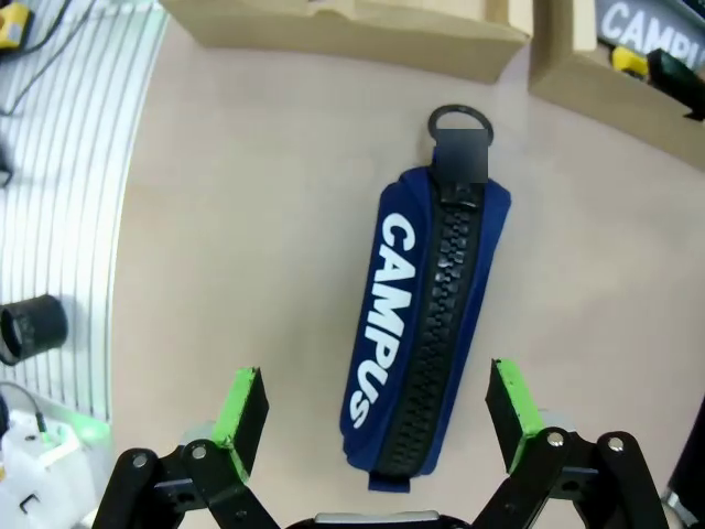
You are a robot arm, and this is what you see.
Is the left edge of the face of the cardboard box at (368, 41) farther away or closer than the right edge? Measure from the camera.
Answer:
Farther away
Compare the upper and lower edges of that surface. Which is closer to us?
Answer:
Upper
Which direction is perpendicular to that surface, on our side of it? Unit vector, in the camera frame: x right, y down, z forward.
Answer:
x=-0.16, y=0.98, z=0.13
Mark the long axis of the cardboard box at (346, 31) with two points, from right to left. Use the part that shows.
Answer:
(528, 59) and (163, 36)
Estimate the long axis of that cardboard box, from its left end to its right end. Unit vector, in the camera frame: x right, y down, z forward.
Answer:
x=0.98, y=0.17, z=-0.13
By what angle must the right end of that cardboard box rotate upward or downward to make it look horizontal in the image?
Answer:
Turn it up by 4 deg
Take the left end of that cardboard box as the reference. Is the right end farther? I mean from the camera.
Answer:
No
